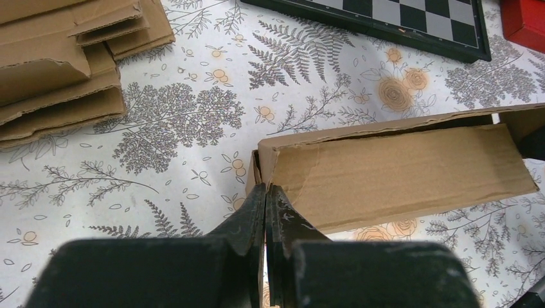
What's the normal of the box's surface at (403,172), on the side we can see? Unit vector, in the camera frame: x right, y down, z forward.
[0.13, -0.23, -0.96]
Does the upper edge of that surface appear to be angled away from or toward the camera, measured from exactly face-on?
Away.
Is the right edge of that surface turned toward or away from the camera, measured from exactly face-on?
Away.
